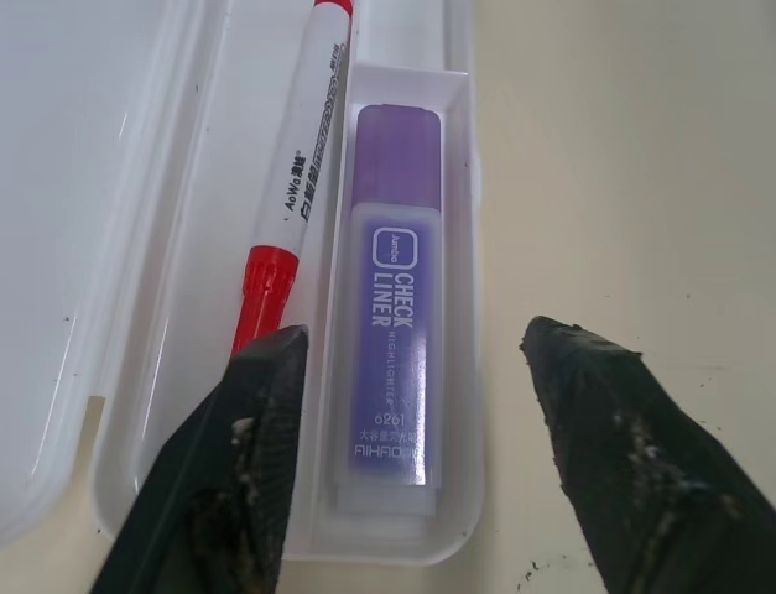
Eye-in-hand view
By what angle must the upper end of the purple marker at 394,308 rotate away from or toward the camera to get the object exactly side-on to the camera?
Turn it 19 degrees toward the camera
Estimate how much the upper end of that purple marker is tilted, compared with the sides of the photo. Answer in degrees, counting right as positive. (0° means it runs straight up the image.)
1
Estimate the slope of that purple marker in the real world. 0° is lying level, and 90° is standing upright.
1 degree
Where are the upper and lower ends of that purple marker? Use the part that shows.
397,105 and 391,513
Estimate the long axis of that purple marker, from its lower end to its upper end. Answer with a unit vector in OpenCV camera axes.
(0.02, -0.95, 0.30)
